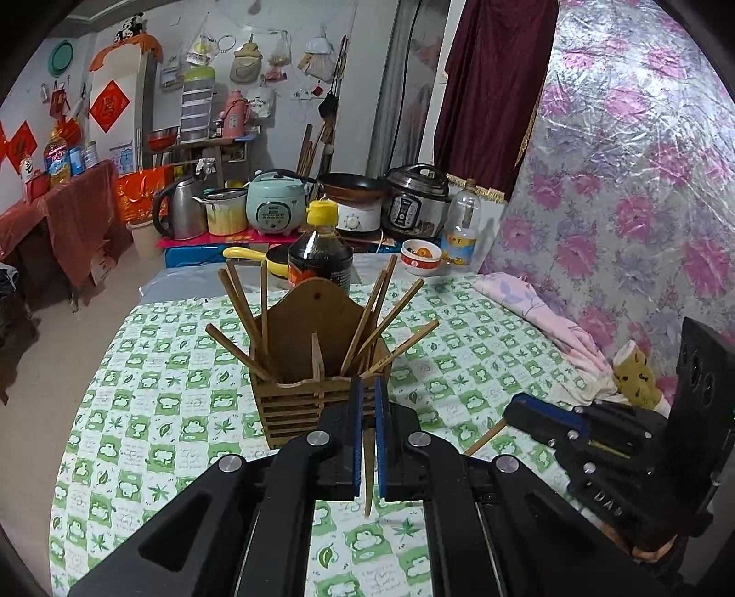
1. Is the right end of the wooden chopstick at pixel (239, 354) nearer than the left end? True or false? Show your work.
Ends: right (273, 382); left (206, 325)
Axis, left to right (right, down, forward): (0.27, 0.63, 0.73)
Result: false
